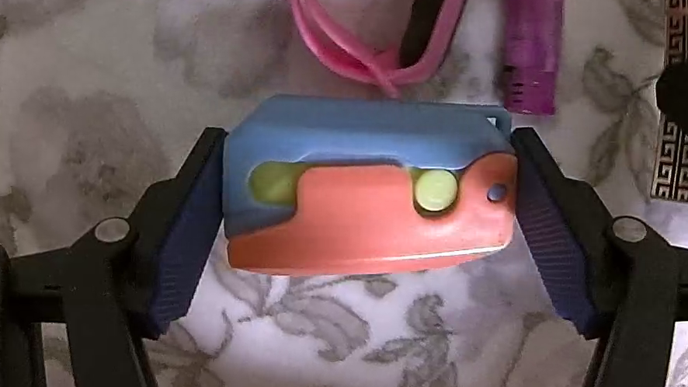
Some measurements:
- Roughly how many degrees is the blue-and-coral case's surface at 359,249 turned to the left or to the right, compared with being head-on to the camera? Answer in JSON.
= {"direction": "right", "degrees": 3}
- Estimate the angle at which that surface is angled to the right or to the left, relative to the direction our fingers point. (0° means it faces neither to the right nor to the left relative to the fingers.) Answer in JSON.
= {"direction": "right", "degrees": 3}
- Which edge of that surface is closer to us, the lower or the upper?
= The upper edge
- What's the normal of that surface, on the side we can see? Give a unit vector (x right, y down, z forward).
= (0.02, 0.21, -0.98)
